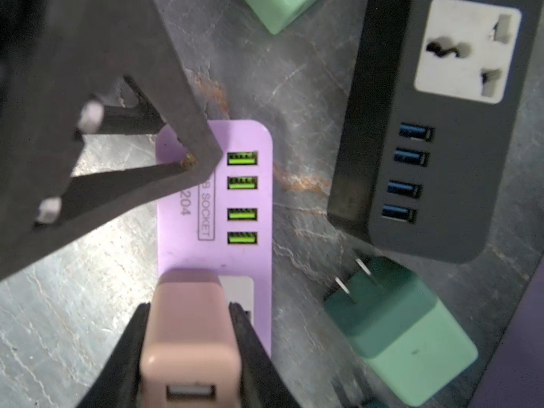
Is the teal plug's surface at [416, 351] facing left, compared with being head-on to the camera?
No.
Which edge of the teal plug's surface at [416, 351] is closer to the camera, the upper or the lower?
Upper.
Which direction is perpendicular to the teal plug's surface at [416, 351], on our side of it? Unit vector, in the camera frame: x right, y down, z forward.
(0.30, 0.20, -0.93)
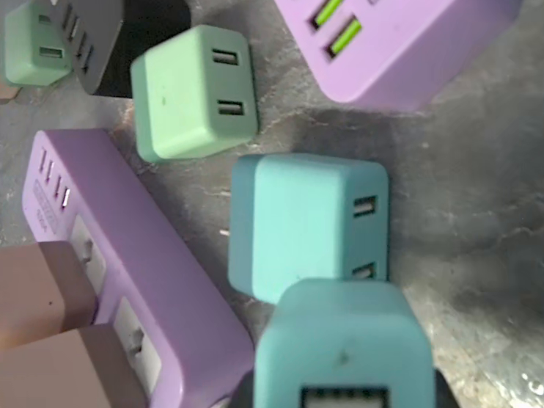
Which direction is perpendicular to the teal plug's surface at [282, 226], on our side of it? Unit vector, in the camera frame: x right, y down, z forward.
(-0.70, 0.11, -0.71)
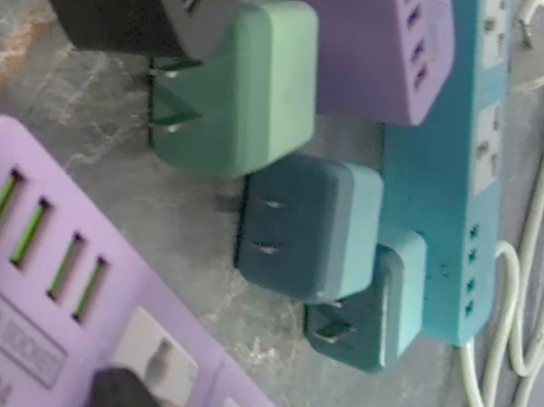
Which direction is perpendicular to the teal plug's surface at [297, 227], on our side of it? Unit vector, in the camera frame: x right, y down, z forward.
(-0.33, 0.05, -0.94)
